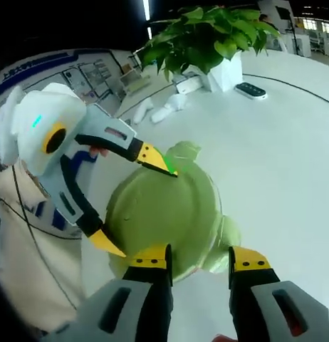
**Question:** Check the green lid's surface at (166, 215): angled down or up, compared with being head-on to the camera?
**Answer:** up

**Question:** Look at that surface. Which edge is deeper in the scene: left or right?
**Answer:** the left edge

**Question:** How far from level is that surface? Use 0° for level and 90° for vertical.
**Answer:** 2 deg

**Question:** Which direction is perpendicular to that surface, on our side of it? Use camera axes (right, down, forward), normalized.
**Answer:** [-0.52, -0.55, -0.65]

